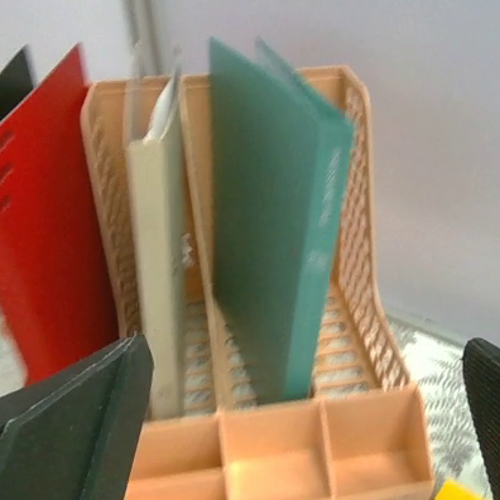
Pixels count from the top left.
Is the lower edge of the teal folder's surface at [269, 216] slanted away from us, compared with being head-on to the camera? yes
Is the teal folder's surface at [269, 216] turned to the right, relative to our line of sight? no
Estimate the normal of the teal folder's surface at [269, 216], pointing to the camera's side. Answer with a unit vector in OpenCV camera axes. (-0.94, 0.14, -0.30)
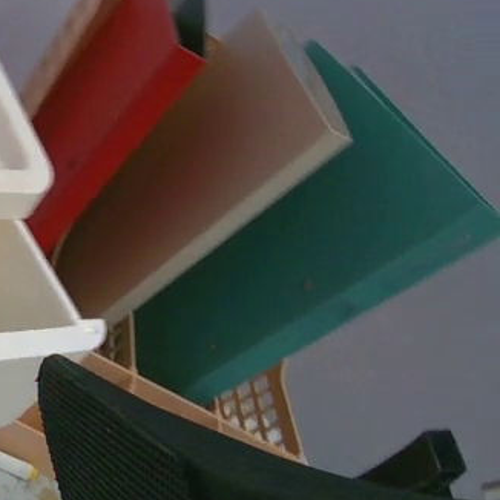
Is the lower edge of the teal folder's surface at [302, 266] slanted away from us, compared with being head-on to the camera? no
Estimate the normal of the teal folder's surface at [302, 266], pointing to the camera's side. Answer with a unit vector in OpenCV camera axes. (-0.60, -0.40, -0.70)
